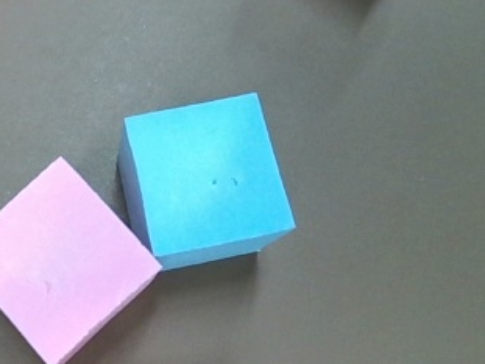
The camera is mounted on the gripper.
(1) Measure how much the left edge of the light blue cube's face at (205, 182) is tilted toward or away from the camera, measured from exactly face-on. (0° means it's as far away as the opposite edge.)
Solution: toward the camera by 9 degrees
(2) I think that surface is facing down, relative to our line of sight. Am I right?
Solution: no
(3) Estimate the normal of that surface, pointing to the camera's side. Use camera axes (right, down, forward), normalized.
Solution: (0.21, -0.26, -0.94)
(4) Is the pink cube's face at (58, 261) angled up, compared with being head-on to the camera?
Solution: yes
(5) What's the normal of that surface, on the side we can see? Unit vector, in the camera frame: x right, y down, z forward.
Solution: (0.21, -0.27, -0.94)
